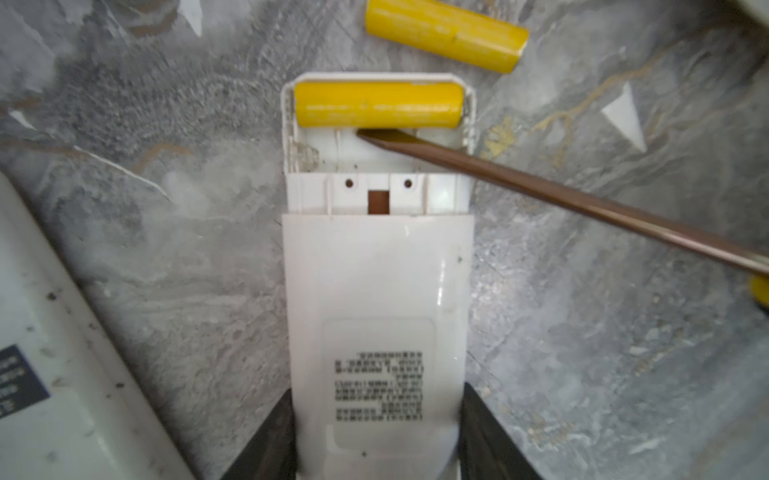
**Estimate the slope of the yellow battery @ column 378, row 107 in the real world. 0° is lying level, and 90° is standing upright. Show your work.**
Ends: left column 294, row 108; right column 462, row 106
Axis, right to left (right, down, forward): [-1.00, 0.01, -0.04]
Up: [0.03, 0.16, -0.99]
Result: 1 degree

